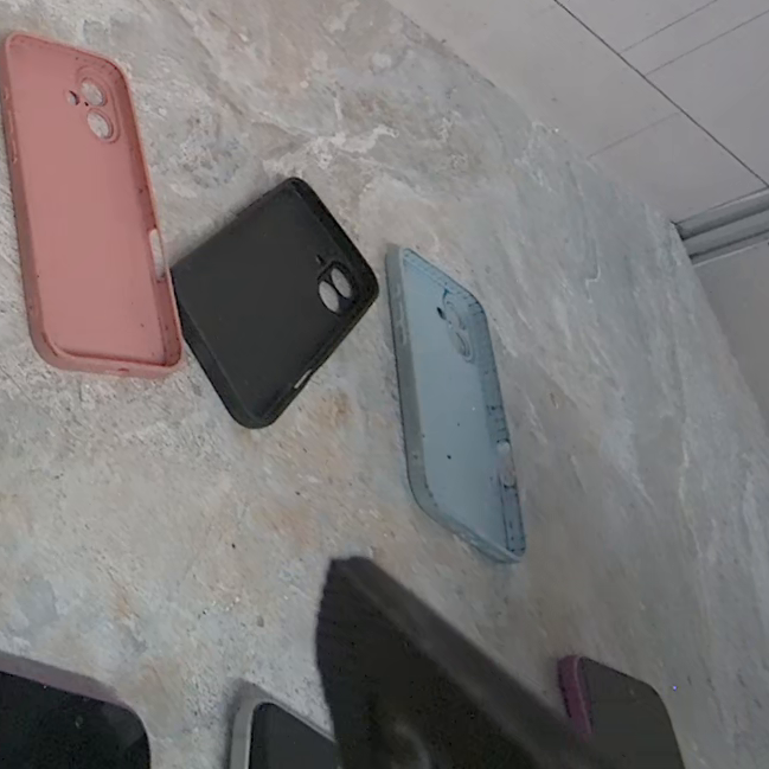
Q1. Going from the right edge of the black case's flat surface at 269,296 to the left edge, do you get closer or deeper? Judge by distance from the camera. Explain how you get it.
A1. Normal (right, down, forward): (0.81, -0.31, -0.50)
Result: closer

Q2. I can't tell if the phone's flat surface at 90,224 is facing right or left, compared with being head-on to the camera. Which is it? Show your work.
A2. Normal (right, down, forward): (0.80, -0.31, -0.50)
Result: right

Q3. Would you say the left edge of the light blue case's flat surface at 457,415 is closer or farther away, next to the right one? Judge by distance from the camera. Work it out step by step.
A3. Normal (right, down, forward): (0.80, -0.31, -0.51)
Result: closer

